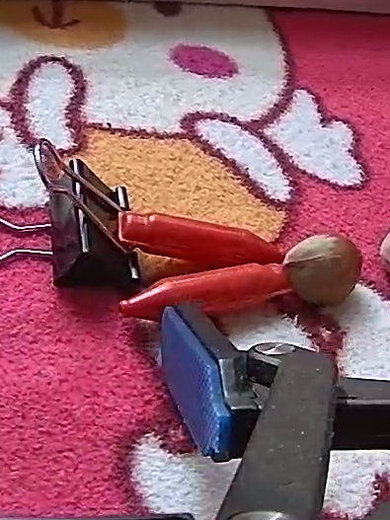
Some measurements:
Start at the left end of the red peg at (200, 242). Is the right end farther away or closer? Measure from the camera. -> farther away
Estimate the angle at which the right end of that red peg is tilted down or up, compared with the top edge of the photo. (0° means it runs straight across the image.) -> 9 deg down
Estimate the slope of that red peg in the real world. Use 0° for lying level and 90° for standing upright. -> 5 deg
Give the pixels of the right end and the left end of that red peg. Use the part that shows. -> (284, 255) and (116, 227)
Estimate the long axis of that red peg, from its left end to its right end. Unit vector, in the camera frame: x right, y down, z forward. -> x=0.95, y=0.16, z=0.26
